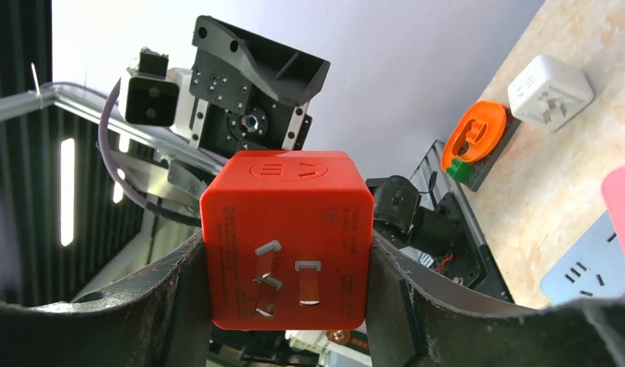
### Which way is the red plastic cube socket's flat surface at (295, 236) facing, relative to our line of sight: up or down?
Down

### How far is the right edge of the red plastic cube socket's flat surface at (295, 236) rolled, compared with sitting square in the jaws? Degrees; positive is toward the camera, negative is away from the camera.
-1

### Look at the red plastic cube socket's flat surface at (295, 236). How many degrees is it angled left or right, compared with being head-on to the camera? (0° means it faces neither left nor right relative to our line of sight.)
Right by 1°

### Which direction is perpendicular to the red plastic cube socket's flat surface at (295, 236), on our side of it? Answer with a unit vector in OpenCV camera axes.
x=0.06, y=0.28, z=-0.96

